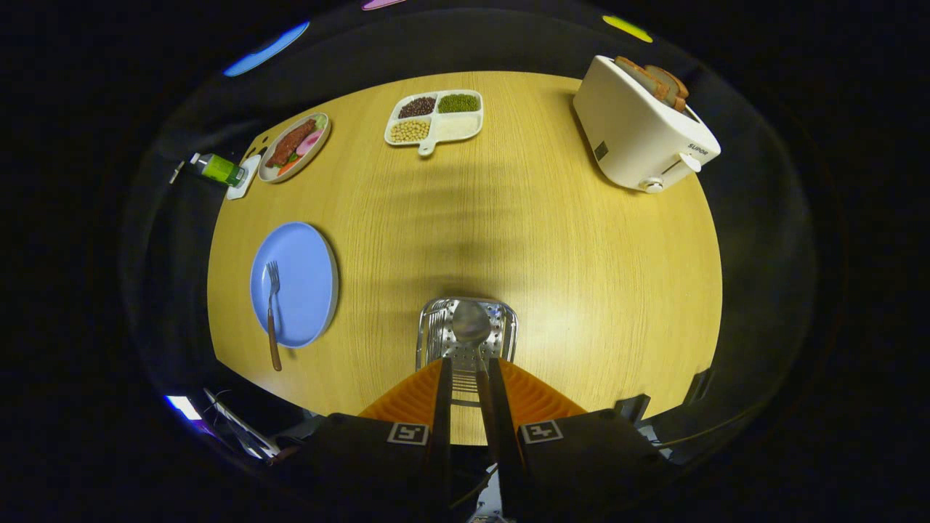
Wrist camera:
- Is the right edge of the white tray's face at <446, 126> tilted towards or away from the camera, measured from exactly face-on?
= Towards.
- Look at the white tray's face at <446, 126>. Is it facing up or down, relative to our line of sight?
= Up.
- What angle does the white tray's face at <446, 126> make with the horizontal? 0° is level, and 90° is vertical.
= 2 degrees.
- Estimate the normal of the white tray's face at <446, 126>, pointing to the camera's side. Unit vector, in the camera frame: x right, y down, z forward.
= x=-0.13, y=-0.17, z=-0.98
